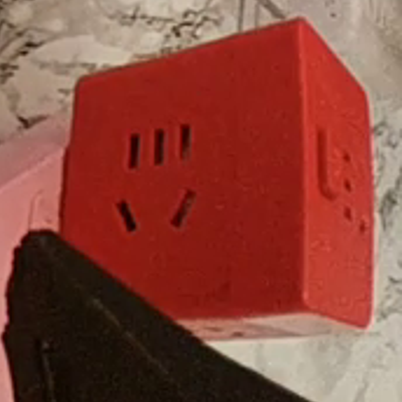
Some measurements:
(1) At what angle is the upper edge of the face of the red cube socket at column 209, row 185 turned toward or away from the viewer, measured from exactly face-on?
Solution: 14° away from the viewer
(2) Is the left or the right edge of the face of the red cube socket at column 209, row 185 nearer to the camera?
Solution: the right edge
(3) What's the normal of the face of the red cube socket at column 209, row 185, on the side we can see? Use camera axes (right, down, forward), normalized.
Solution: [-0.39, -0.21, -0.90]
